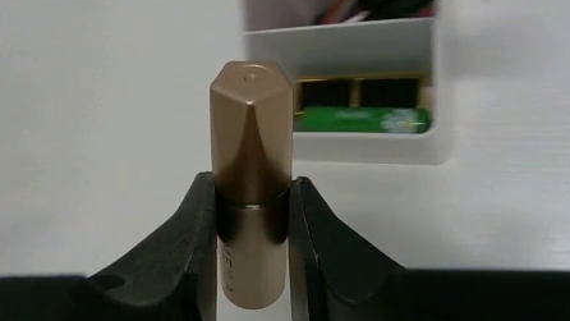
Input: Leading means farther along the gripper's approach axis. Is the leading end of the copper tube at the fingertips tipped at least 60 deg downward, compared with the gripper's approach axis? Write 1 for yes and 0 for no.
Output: 0
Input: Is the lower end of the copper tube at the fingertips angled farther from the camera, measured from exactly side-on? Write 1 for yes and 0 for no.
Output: 1
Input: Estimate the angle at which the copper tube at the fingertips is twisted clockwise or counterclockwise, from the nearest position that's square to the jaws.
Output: 1 deg CCW
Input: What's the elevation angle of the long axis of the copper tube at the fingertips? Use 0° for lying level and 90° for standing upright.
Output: 44 deg
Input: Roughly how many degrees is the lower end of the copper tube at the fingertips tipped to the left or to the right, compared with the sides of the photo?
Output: 2 deg right
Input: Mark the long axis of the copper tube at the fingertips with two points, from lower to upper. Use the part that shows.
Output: (255, 309) and (248, 61)
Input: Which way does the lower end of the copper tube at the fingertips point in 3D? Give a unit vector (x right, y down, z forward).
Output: [-0.01, 0.80, 0.59]
